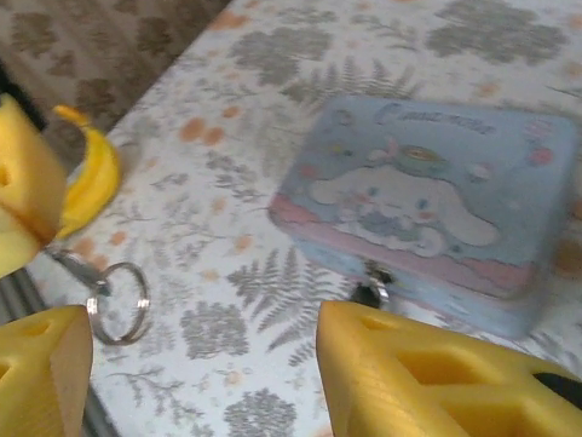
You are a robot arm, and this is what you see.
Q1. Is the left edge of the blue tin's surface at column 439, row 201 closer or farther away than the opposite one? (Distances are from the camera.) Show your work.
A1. Normal (right, down, forward): (-0.38, -0.48, -0.79)
Result: farther away

